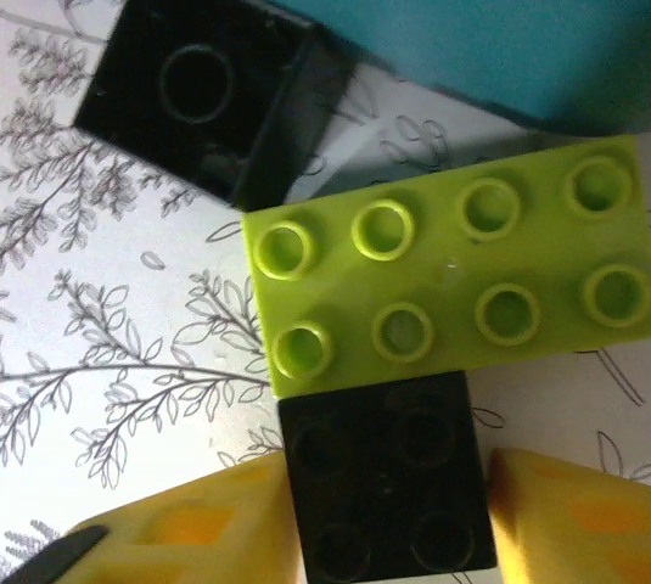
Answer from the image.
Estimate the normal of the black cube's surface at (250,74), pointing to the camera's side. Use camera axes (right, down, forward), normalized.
(-0.31, 0.05, -0.95)

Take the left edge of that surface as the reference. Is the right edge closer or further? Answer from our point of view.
closer

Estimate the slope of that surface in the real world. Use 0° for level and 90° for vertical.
4°

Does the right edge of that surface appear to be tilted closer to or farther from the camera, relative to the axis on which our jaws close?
closer

